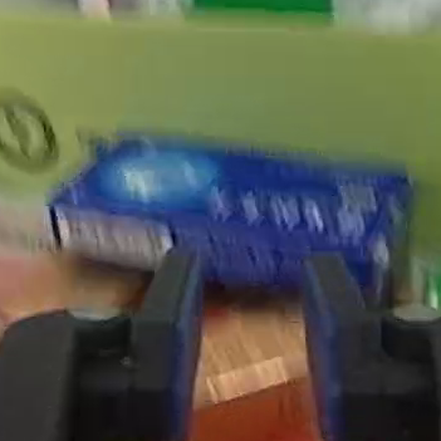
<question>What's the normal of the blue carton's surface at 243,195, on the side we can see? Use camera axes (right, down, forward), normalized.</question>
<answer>[-0.06, -0.85, -0.52]</answer>
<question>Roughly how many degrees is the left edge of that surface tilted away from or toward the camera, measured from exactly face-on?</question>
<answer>6 deg away from the camera</answer>
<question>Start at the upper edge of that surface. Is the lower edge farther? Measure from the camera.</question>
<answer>No</answer>
